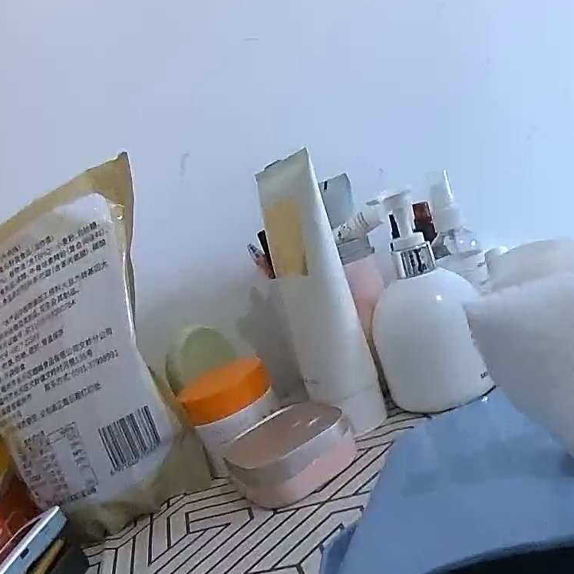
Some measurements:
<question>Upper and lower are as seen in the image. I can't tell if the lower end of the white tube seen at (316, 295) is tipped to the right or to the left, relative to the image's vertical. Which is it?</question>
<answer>Right.</answer>
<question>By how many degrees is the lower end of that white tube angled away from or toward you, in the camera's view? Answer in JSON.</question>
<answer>{"direction": "away", "degrees": 4}</answer>
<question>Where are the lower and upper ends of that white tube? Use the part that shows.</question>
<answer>(359, 434) and (279, 156)</answer>
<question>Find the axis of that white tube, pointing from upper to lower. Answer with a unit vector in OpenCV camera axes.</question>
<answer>x=0.30, y=0.95, z=0.03</answer>
